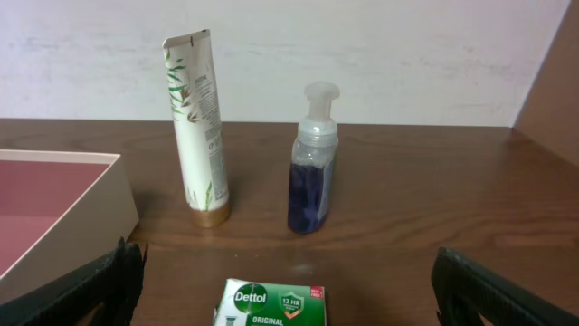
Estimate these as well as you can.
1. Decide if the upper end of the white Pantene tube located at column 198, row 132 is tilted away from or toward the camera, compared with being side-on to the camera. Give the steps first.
Ends: upper column 185, row 30; lower column 210, row 226
Axis, lower to upper (right, down, forward): x=0.02, y=-0.88, z=-0.47
Result: Toward the camera
